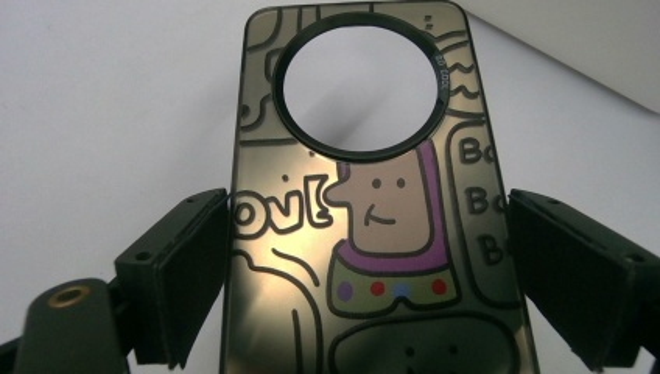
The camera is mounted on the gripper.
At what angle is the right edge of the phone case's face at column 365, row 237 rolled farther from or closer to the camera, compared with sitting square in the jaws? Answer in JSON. {"direction": "closer", "degrees": 2}
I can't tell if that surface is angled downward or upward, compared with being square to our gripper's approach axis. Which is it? Up
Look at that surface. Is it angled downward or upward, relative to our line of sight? Up
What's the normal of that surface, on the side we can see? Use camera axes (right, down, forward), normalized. [-0.04, -0.33, -0.94]
